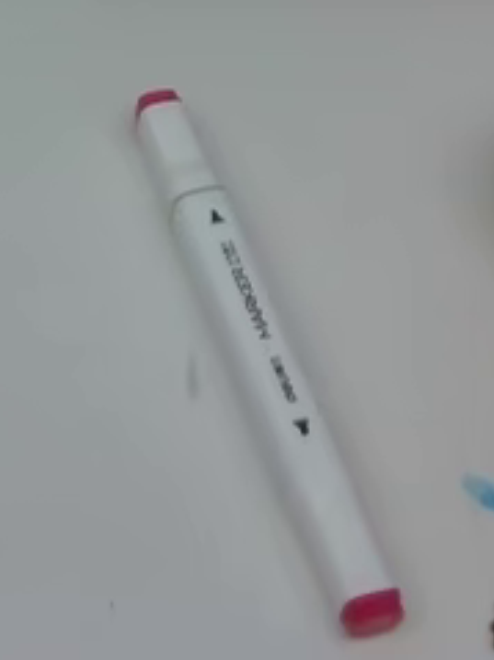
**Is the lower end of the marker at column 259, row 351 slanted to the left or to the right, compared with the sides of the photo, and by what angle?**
23 degrees to the right

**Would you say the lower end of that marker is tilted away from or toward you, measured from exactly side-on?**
Toward me

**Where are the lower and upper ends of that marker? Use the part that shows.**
column 380, row 635 and column 148, row 92

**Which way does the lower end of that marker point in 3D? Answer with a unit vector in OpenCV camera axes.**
[0.33, 0.82, -0.47]

